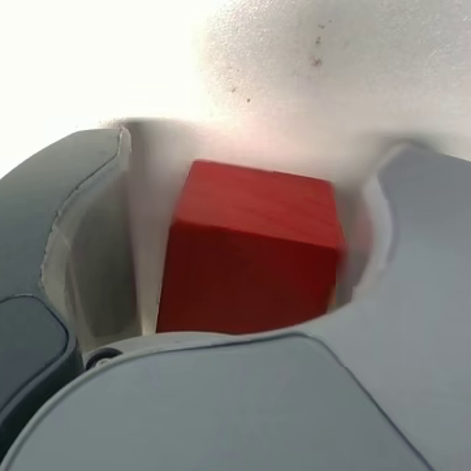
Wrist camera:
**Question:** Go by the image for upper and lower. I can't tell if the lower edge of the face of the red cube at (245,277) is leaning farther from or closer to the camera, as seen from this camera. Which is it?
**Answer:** Farther

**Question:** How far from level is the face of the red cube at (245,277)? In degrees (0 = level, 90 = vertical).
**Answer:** 4°

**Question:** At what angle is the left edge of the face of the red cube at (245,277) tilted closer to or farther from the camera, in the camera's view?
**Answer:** Farther by 3°

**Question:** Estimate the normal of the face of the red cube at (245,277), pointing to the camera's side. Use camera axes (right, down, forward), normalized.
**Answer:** x=-0.05, y=0.41, z=-0.91

